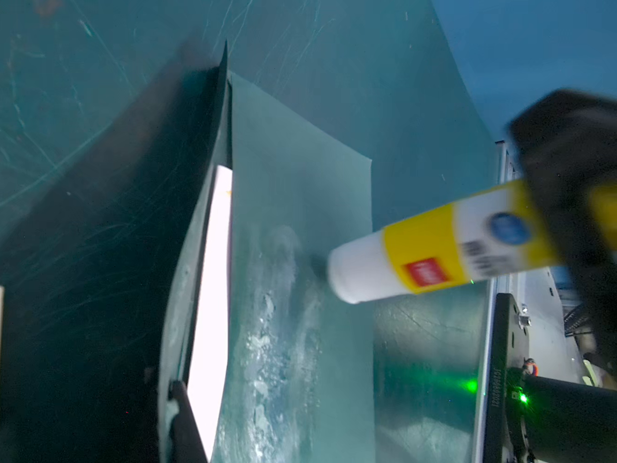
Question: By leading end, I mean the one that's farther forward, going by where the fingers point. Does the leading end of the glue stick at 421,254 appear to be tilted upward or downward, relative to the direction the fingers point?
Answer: Down.

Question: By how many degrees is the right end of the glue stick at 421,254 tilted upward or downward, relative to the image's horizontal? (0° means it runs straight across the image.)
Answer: 15° up.

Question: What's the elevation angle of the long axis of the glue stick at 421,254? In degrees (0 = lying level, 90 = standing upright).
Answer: 72°.

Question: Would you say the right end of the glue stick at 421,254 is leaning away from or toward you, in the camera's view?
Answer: Toward.

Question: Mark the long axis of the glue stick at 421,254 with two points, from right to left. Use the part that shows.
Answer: 548,219 and 328,279

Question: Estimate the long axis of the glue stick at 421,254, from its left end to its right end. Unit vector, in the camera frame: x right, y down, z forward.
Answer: x=0.71, y=-0.35, z=-0.62

